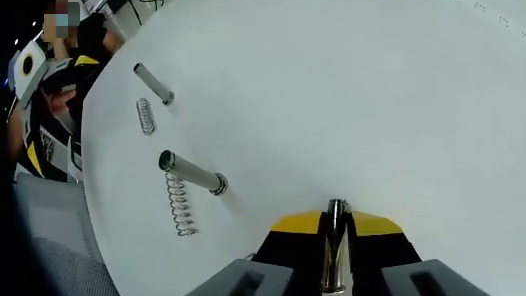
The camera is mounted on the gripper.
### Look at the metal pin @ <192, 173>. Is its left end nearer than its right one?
yep

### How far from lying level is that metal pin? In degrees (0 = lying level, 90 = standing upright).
88°

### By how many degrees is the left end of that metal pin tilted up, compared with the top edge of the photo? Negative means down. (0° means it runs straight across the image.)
24

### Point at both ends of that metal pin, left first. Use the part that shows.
<159, 157> and <227, 187>

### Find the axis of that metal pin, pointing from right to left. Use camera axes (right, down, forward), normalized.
(-0.36, -0.35, -0.86)

